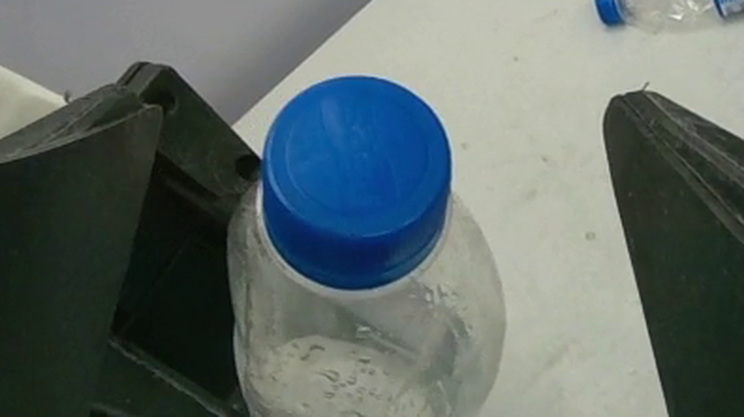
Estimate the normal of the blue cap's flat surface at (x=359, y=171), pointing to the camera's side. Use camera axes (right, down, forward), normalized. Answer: (-0.08, -0.19, -0.98)
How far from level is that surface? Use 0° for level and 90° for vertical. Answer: 30 degrees
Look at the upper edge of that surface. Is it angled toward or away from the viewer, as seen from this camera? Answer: Away from the viewer
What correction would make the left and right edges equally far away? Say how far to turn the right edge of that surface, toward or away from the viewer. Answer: Turn it away from the viewer by 6 degrees
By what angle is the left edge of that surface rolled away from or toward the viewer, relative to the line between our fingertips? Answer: Away from the viewer by 4 degrees
